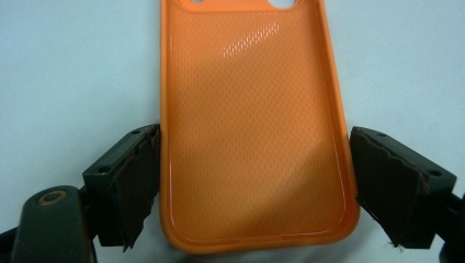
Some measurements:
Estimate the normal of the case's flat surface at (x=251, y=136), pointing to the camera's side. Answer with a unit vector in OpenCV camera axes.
(0.01, -0.24, -0.97)
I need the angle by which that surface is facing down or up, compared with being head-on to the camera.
13 deg up
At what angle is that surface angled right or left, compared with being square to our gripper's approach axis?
1 deg right
